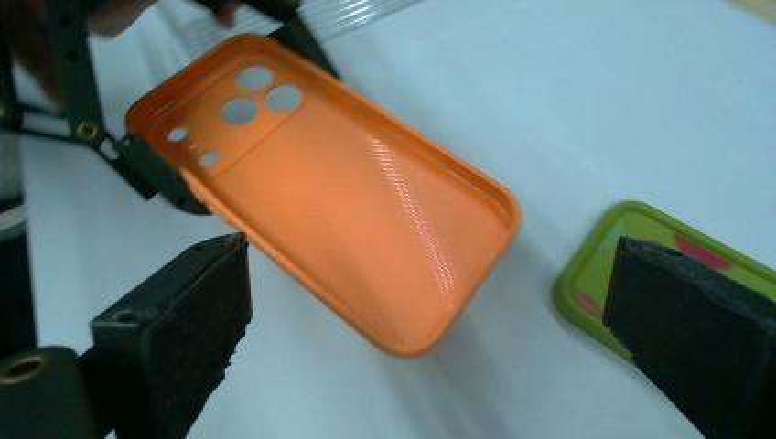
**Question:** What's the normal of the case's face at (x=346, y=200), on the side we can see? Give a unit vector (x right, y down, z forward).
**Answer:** x=-0.02, y=-0.42, z=-0.91

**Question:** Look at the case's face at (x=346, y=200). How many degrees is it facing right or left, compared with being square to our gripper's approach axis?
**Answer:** 3 deg left

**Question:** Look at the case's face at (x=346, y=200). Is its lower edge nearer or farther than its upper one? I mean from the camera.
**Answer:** Nearer

